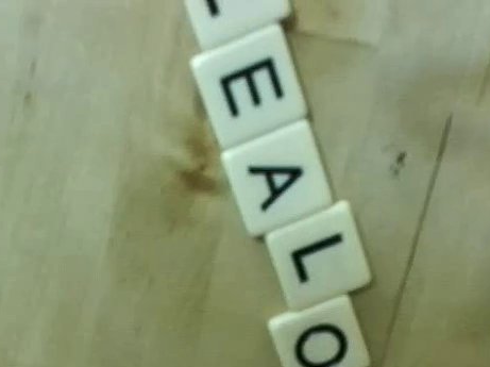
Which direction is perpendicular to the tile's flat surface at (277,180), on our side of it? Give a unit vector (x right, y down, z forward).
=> (0.08, 0.12, -0.99)
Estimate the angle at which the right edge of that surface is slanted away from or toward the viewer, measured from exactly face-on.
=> away by 7 deg
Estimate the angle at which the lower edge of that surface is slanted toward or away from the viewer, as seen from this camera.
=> away by 7 deg
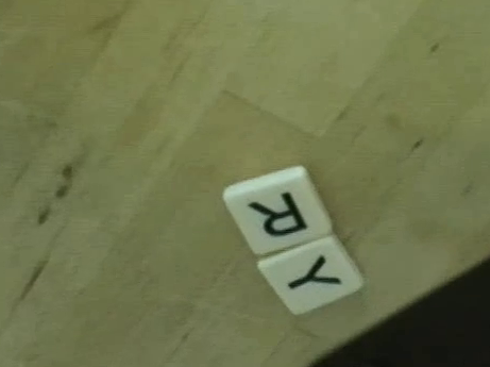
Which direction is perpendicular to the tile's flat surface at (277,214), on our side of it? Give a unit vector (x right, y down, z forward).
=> (-0.16, 0.55, -0.82)
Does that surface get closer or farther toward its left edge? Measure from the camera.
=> farther
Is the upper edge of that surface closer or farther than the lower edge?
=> closer
